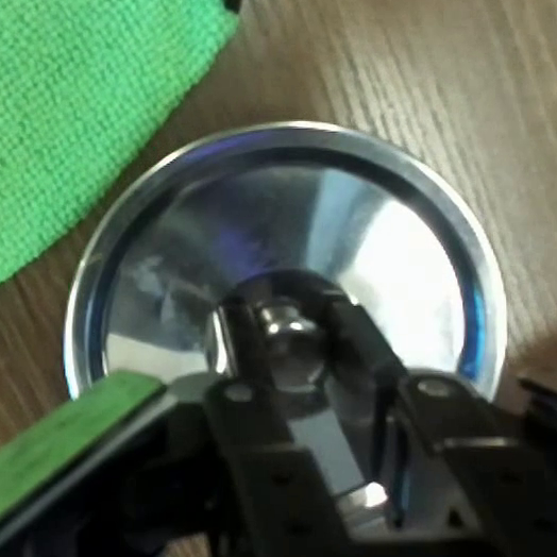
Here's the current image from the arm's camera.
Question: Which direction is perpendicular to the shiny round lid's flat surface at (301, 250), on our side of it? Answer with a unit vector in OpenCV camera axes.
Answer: (0.18, 0.16, -0.97)

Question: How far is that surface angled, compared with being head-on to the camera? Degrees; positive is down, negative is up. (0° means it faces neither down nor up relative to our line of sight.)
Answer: 7

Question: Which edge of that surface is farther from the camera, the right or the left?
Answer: right

